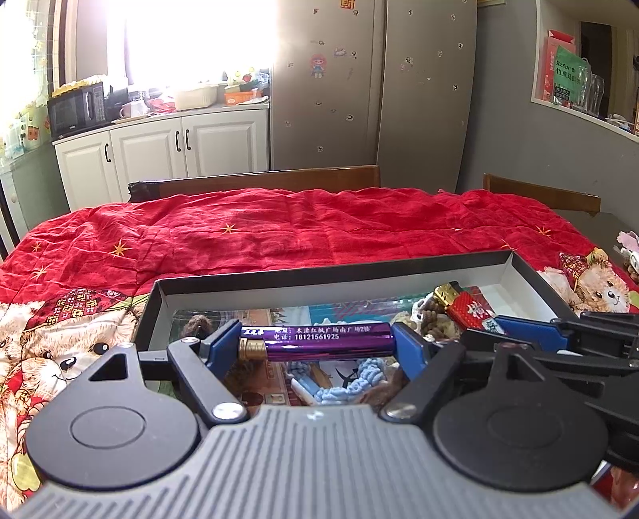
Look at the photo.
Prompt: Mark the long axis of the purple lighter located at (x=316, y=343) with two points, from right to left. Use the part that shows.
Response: (x=394, y=338) and (x=237, y=344)

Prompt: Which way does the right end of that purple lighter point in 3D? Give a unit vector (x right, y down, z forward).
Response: (1.00, -0.05, -0.01)

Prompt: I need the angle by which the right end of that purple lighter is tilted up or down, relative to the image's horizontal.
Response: 2° up

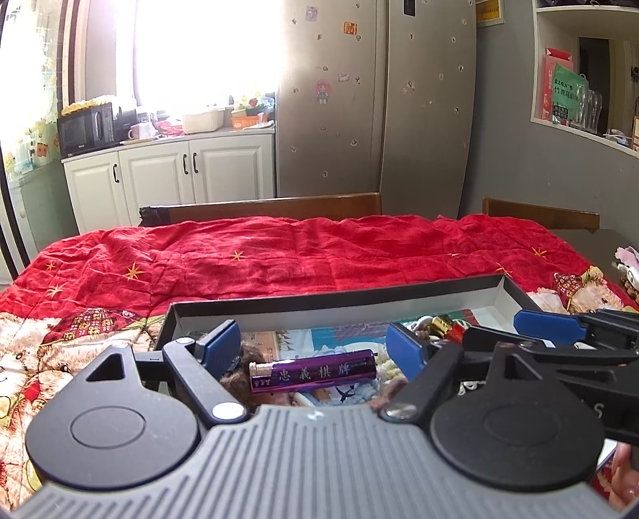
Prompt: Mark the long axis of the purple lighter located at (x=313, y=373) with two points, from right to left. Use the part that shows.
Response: (x=376, y=362) and (x=249, y=381)

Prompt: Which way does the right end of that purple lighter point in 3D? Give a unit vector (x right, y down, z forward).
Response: (0.98, -0.10, 0.17)

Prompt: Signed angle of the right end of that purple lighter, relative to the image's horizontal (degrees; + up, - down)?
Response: 8

